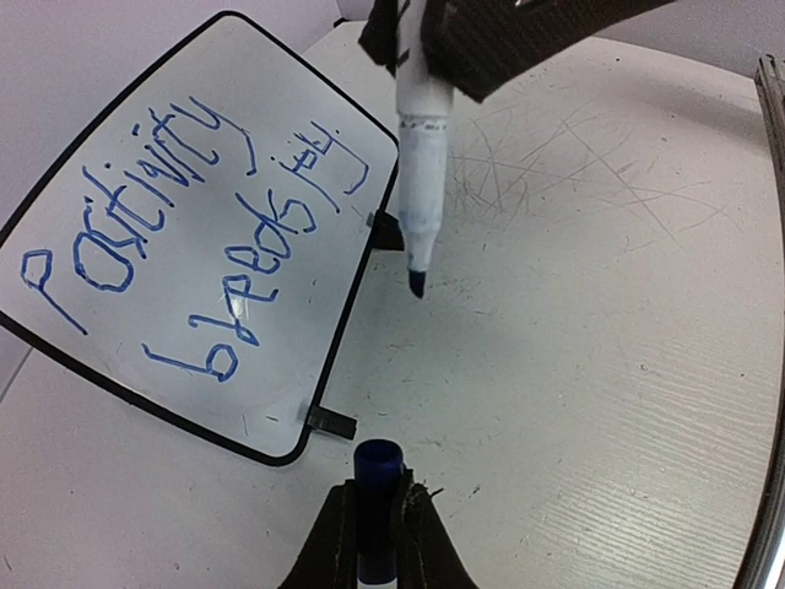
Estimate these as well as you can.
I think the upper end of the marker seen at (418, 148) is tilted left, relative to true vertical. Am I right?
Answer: No
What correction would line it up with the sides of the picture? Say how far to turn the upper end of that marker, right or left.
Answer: Turn it right by 2 degrees
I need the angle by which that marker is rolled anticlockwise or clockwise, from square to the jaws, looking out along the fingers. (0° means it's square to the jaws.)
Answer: Anticlockwise by 3 degrees
